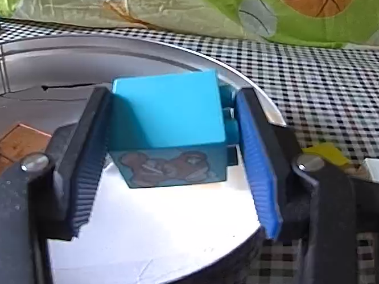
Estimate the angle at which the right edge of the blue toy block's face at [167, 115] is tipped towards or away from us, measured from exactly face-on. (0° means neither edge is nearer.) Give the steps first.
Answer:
Normal (right, down, forward): x=-0.06, y=-0.40, z=-0.91
Result: 7° towards.
